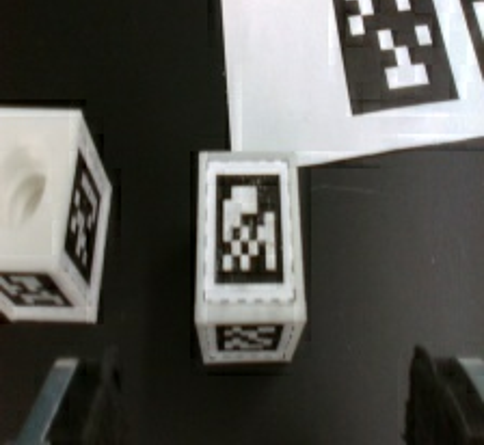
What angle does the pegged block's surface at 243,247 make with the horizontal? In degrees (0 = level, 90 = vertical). 1°
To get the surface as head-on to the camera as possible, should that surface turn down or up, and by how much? turn it down by 22°
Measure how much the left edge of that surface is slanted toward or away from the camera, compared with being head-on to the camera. toward by 2°
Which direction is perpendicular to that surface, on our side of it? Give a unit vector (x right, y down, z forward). x=0.03, y=-0.42, z=-0.91
